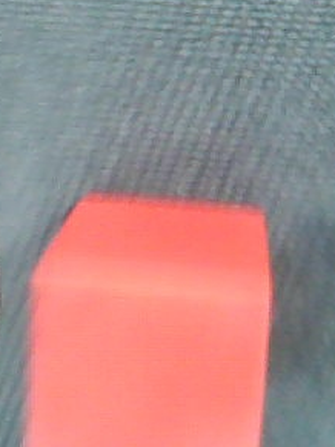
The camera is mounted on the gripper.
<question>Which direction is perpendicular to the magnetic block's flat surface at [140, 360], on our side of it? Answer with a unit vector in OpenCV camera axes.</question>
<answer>x=-0.07, y=0.29, z=-0.95</answer>
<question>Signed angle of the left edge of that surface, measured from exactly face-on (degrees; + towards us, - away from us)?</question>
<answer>-6</answer>
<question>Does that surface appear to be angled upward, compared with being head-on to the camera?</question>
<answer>nope</answer>
